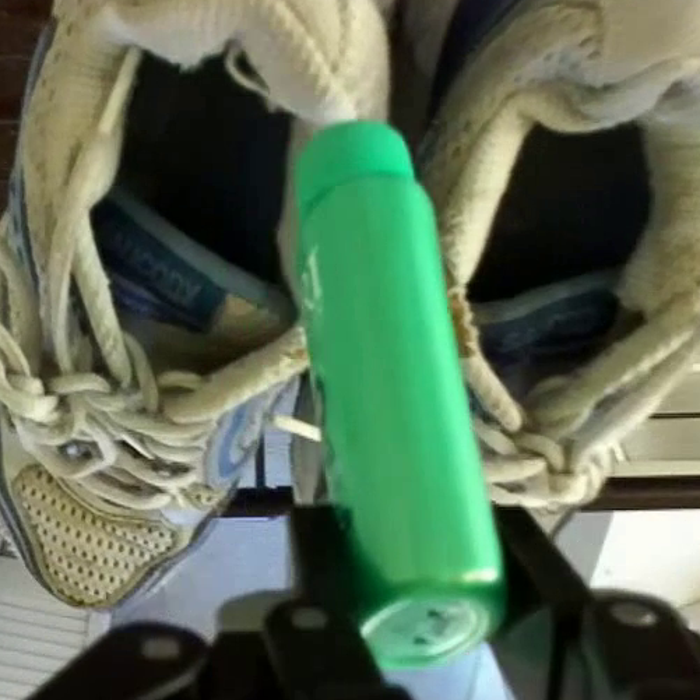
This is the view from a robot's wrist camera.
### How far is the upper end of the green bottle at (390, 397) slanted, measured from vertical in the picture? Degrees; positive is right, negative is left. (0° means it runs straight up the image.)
-11

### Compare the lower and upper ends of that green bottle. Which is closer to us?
the lower end

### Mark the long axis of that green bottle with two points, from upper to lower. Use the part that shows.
(336, 124) and (444, 666)

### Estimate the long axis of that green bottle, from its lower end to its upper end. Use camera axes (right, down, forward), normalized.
x=-0.15, y=-0.82, z=0.55

